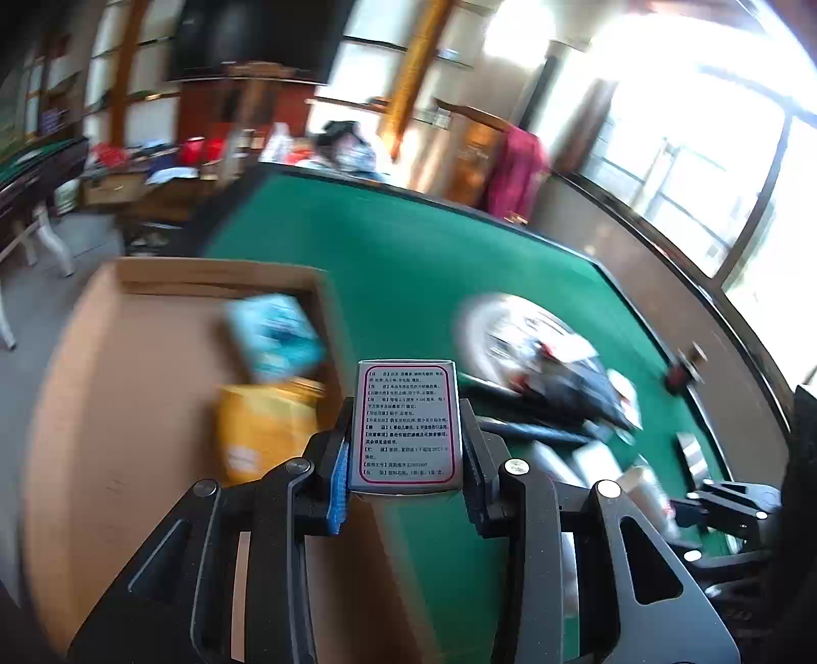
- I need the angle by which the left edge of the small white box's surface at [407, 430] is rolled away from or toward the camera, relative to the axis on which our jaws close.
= 4 deg away from the camera.
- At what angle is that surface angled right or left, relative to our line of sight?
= 3 deg left.
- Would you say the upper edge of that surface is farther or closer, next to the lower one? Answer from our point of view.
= Farther.
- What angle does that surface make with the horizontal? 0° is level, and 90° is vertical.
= 22 deg.
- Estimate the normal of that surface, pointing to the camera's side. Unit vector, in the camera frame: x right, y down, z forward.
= x=-0.04, y=-0.63, z=-0.77
